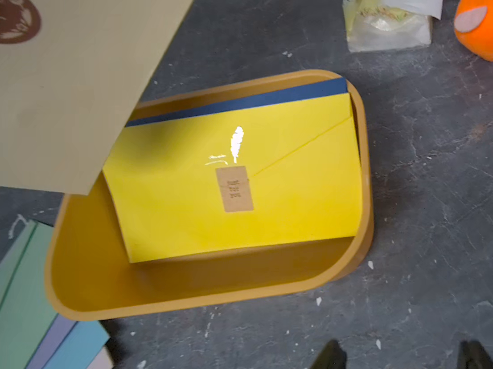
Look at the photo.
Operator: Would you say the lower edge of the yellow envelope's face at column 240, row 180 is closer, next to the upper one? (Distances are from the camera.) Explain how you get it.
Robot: Normal (right, down, forward): x=-0.50, y=0.27, z=-0.82
Result: no
